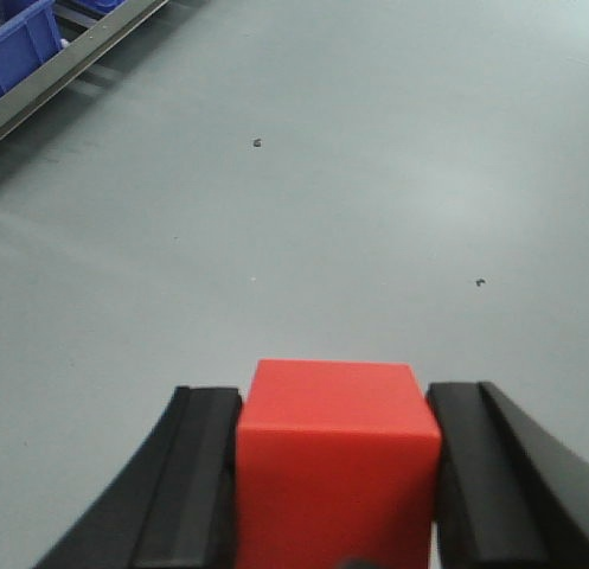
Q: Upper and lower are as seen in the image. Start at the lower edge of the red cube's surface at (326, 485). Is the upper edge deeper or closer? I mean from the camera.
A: Closer.
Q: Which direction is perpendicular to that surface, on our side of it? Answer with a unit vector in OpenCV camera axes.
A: [-0.01, 0.26, -0.96]
